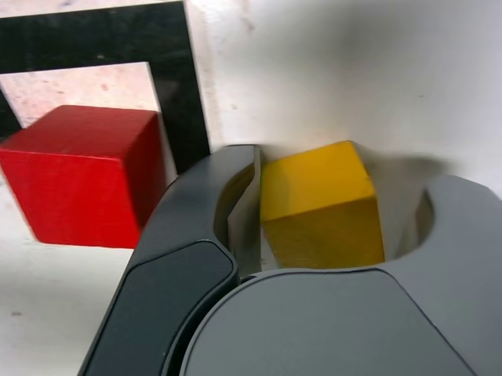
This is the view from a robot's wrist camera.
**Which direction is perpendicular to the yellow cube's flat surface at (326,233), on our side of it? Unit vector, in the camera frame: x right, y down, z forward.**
[-0.04, 0.48, -0.88]

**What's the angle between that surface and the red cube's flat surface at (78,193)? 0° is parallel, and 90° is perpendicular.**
5°

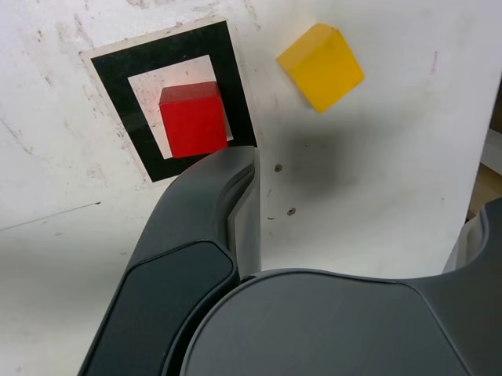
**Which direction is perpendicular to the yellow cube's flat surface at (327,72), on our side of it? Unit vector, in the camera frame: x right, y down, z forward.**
[0.16, 0.52, -0.84]

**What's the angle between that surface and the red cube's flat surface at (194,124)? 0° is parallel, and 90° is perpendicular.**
2°

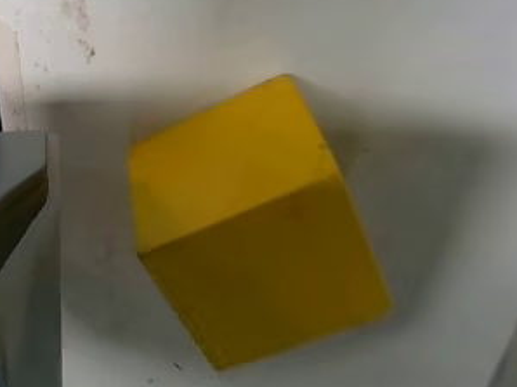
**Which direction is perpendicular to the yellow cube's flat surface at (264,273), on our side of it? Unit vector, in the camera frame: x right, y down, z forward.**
[0.24, 0.54, -0.81]

